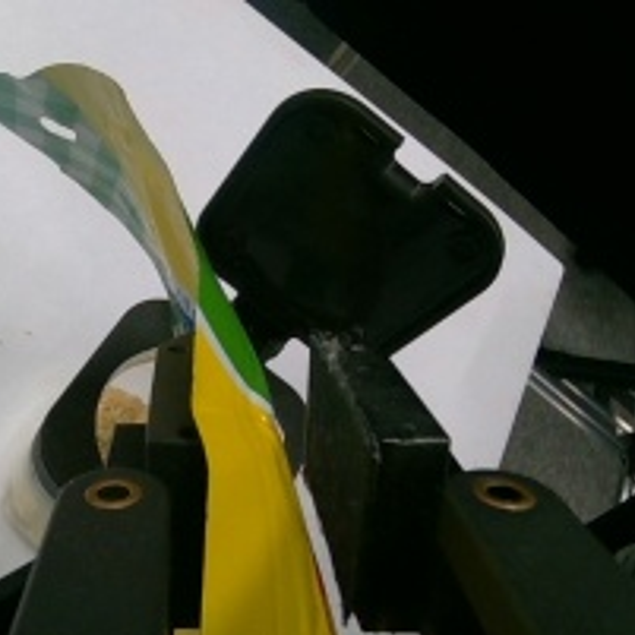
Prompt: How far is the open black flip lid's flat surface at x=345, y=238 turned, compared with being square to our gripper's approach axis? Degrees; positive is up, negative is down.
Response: -28

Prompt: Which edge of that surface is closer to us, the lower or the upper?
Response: Upper.

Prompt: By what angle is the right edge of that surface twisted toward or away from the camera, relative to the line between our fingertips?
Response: Toward by 25 deg.

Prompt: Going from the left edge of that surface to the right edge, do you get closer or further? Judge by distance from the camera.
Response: Closer.

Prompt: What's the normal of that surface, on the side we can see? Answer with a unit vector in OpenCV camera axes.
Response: [-0.30, 0.59, -0.75]

